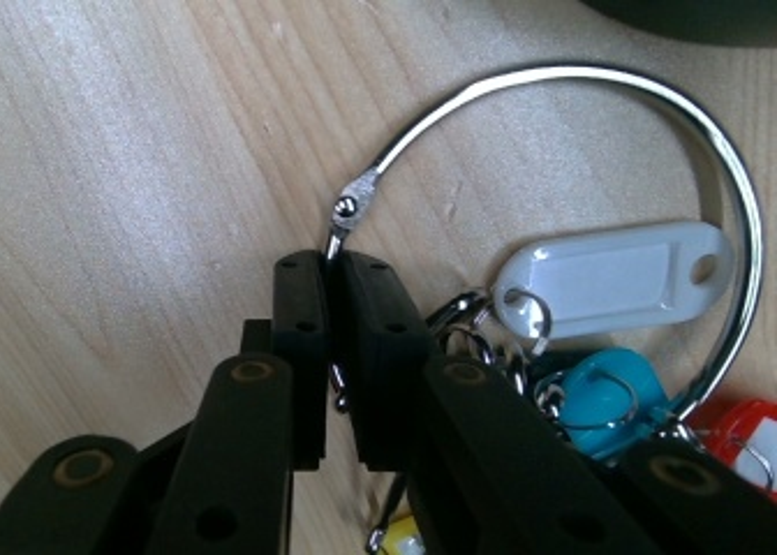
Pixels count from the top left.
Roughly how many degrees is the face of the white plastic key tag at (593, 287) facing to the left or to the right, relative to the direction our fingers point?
to the left by 2°
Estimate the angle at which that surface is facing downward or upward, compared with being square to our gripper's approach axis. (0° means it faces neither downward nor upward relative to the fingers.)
upward by 4°
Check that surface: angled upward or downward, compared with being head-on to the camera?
downward
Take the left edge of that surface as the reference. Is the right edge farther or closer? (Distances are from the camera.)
farther
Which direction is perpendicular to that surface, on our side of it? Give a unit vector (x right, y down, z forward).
[0.16, 0.25, -0.96]
